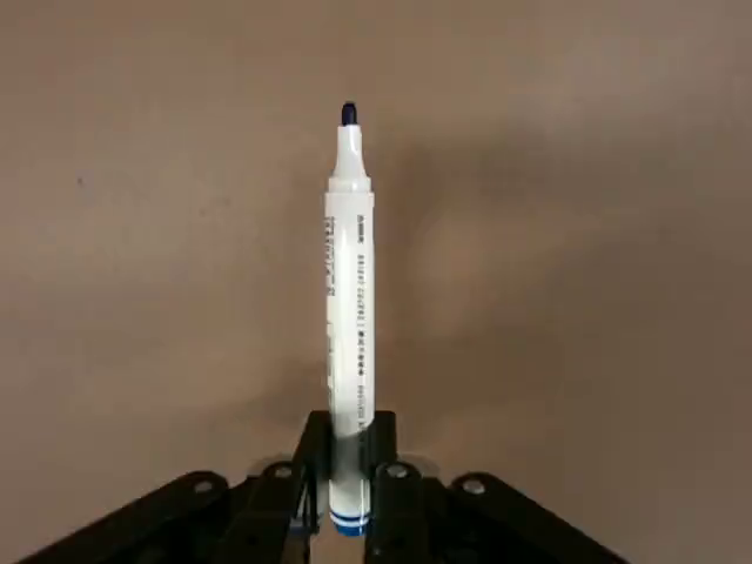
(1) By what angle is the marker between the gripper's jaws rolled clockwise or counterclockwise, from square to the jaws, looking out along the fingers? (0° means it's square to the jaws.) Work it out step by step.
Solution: Ends: upper <350, 102>; lower <349, 535>
Axis, lower to upper (right, down, forward): (0.01, -0.99, -0.11)
Fingers: (0.02, -0.11, 0.99)
Result: CW by 1°
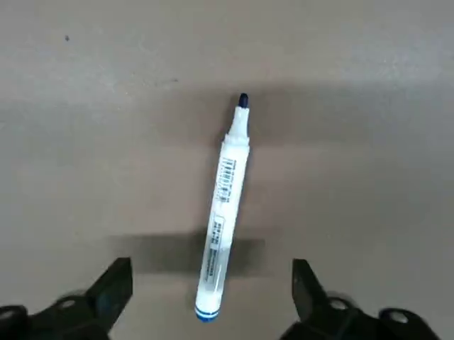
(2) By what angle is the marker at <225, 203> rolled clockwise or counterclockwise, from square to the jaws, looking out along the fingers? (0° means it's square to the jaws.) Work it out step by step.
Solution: Ends: lower <203, 321>; upper <245, 93>
Axis, upper to lower (right, down, forward): (-0.17, 0.97, 0.19)
Fingers: (0.02, -0.11, 0.99)
Result: CW by 10°
